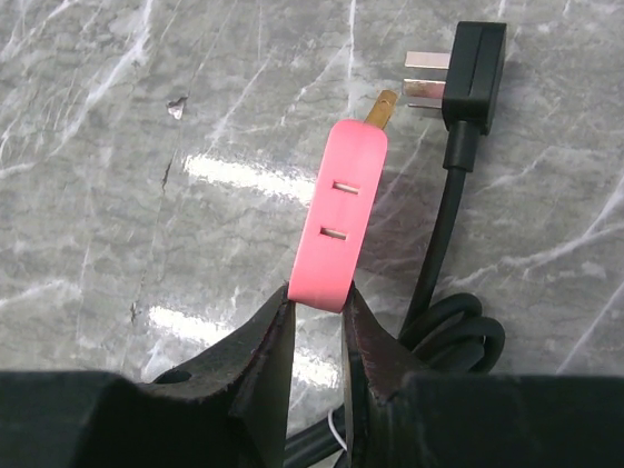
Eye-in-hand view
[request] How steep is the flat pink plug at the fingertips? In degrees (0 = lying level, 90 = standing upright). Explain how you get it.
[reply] Ends: lower (x=311, y=307); upper (x=365, y=122)
Axis, upper to lower (right, down, forward): (-0.28, 0.96, 0.06)
Up: (-0.29, -0.04, -0.95)
Result: 1°
